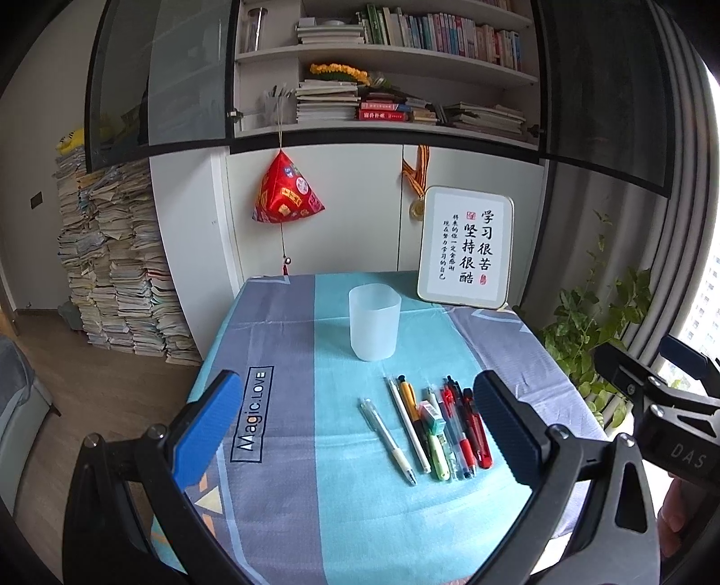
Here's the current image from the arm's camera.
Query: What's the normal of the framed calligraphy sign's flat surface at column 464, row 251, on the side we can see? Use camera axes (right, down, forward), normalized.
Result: x=-0.21, y=0.07, z=-0.98
